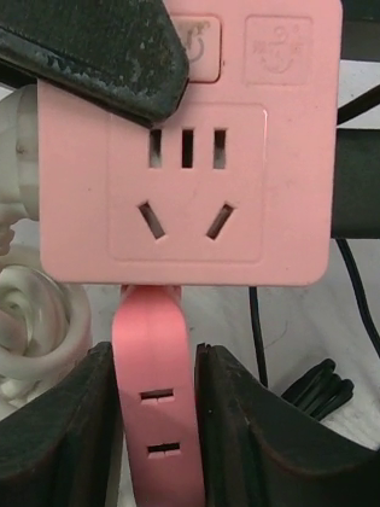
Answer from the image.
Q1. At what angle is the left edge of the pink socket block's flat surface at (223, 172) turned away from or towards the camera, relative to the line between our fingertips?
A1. 1 degree away from the camera

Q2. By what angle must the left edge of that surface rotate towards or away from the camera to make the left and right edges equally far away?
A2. turn it 5 degrees away from the camera

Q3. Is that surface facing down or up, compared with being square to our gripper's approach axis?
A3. up

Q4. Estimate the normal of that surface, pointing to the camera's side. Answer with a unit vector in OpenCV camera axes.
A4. (0.03, 0.11, -0.99)

